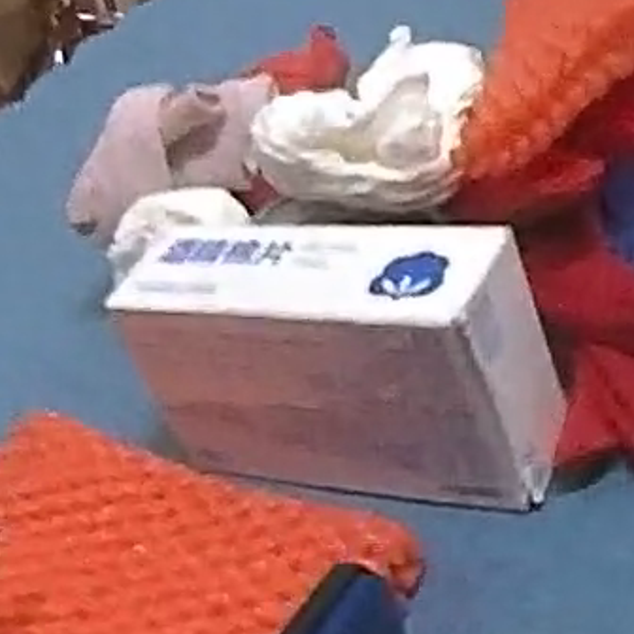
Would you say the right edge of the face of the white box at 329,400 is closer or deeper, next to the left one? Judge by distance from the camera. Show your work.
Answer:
Normal (right, down, forward): [-0.49, 0.63, -0.60]
Result: closer
